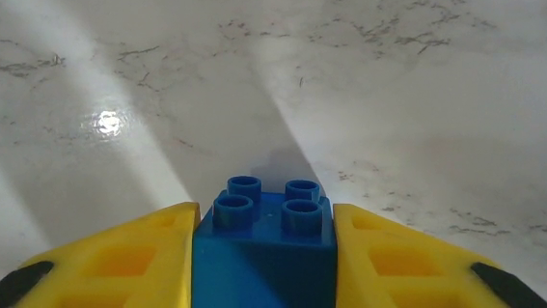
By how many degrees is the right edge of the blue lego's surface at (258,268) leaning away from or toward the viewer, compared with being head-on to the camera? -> 7° toward.
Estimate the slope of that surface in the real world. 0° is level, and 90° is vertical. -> 5°.
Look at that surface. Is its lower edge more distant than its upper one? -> Yep.
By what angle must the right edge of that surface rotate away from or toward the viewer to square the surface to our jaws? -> Turn it 5° away from the viewer.
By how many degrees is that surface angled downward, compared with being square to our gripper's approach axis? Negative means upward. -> -26
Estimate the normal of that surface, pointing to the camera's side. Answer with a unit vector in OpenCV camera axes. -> x=-0.07, y=0.17, z=-0.98
